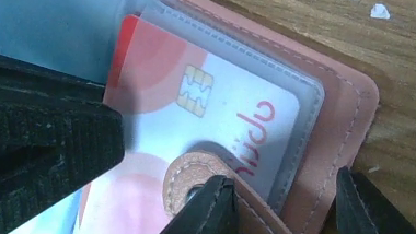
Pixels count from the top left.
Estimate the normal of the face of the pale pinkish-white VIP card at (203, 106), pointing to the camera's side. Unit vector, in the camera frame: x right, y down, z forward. x=-0.58, y=0.19, z=-0.79
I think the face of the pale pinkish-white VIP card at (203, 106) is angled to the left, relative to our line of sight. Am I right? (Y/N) Y
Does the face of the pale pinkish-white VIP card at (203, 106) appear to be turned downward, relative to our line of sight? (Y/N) Y
